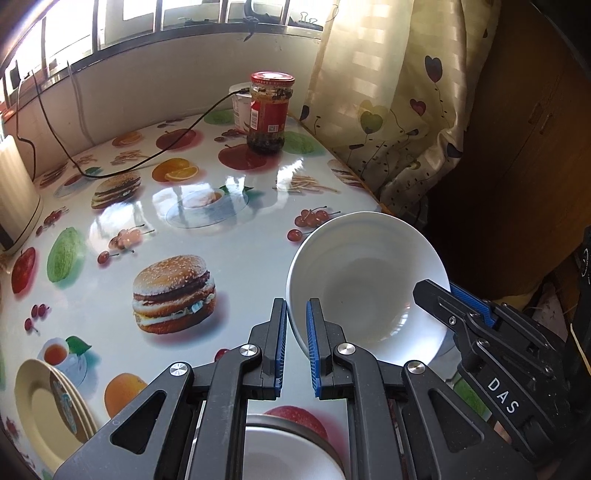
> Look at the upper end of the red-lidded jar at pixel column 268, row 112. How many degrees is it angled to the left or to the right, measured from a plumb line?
2° to the left.
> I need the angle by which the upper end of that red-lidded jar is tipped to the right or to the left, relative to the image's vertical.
4° to the right.
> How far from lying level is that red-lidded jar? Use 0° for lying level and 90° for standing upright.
88°.
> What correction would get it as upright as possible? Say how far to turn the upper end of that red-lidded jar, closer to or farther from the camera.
Turn it 1° closer to the camera.
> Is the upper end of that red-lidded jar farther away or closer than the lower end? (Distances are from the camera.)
Closer.
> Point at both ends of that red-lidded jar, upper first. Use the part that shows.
column 272, row 71 and column 265, row 154
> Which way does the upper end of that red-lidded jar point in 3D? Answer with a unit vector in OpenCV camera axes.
x=0.13, y=-0.60, z=-0.79
